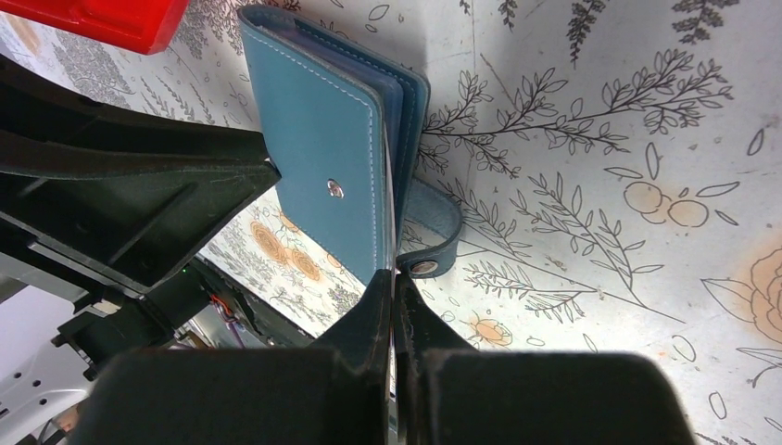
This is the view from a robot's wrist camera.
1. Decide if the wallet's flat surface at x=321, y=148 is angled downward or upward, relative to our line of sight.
Downward.
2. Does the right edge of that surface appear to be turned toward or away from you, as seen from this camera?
Toward me.
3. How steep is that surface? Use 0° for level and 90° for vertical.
7 degrees.
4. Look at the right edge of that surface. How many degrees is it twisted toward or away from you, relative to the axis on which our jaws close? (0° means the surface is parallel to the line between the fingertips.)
44 degrees toward me.
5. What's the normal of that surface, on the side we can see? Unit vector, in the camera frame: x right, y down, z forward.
x=-0.71, y=0.50, z=-0.50
